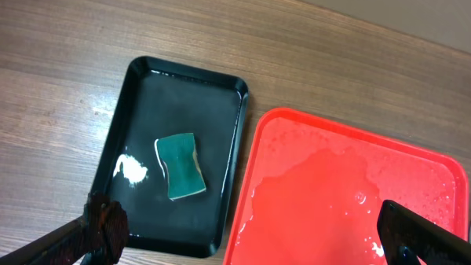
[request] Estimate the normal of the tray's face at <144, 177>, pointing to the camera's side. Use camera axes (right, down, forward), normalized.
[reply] (0.11, -0.17, -0.98)
